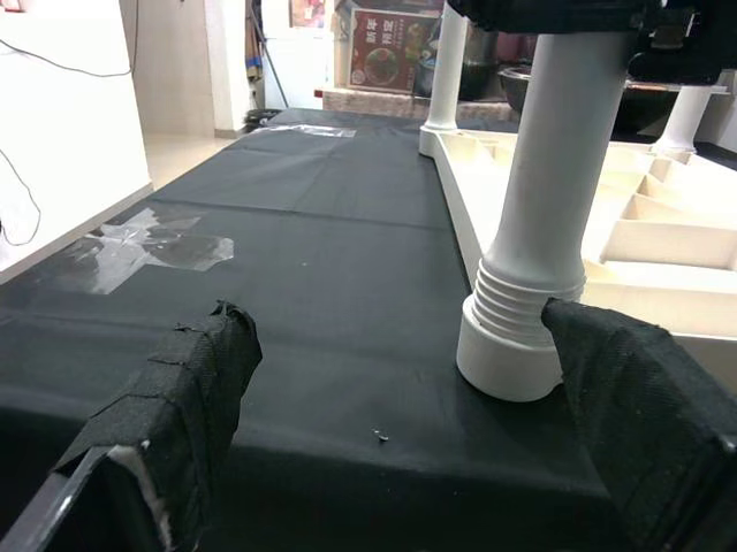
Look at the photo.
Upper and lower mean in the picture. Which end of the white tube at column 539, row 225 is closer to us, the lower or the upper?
The upper end
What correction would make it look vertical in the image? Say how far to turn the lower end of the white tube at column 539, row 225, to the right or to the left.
Turn it to the right by 17°
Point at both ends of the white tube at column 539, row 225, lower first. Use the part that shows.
column 488, row 394 and column 598, row 31
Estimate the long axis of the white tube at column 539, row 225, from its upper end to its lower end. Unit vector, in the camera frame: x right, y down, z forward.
x=-0.14, y=0.90, z=0.40
